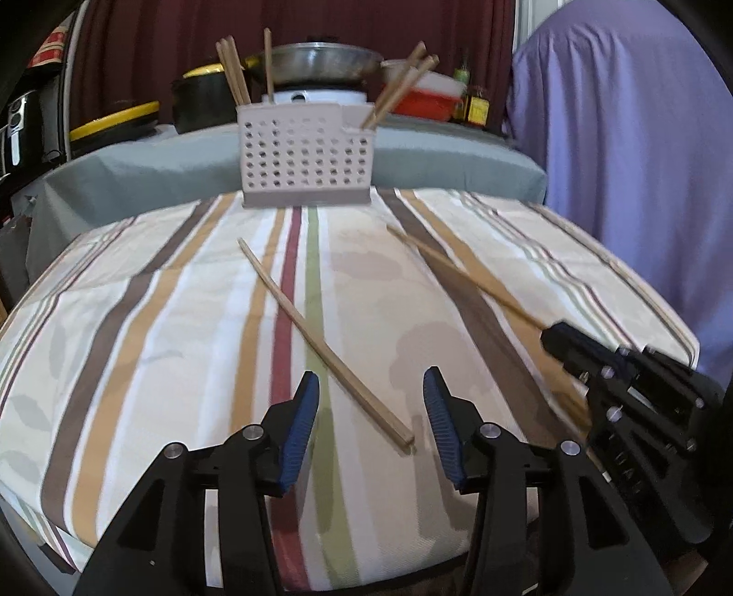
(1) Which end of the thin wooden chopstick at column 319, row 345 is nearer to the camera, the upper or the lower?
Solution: Lower.
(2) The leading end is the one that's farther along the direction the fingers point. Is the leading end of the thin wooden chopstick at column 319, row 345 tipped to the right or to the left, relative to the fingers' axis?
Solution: Left.
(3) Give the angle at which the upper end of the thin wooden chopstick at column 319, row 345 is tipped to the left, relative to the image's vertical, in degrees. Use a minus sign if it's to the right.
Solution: 40
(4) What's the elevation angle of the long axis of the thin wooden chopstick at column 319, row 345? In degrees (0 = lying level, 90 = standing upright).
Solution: 1°.
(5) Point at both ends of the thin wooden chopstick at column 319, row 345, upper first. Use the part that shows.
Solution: column 237, row 239 and column 409, row 445
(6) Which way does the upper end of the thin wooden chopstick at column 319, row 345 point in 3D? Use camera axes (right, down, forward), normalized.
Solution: [-0.61, -0.52, 0.59]
